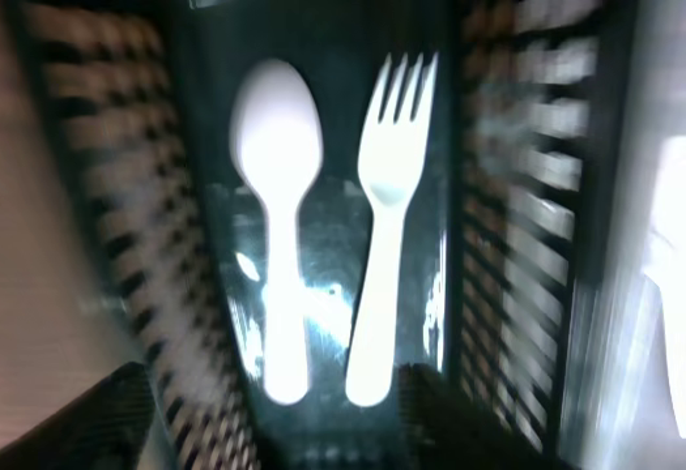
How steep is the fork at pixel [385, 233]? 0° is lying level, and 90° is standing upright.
1 degree.
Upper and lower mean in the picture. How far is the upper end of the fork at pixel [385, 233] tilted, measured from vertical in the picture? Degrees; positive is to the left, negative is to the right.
-6
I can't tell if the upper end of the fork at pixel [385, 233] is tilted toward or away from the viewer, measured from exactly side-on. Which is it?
Toward.
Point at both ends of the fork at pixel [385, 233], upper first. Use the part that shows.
[405, 54] and [365, 407]
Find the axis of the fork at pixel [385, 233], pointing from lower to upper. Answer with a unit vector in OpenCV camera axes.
[0.06, -0.92, -0.39]
